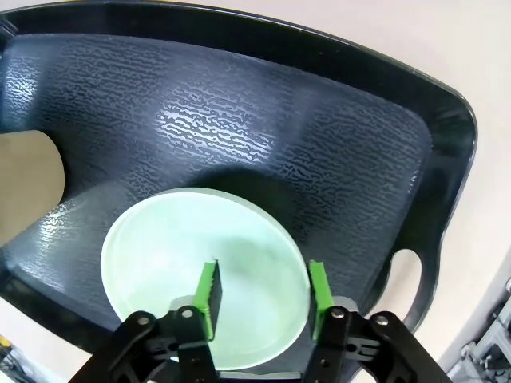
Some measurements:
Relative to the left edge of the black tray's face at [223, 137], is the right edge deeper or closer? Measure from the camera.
closer
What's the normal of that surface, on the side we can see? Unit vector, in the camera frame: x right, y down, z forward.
(-0.09, 0.29, -0.95)
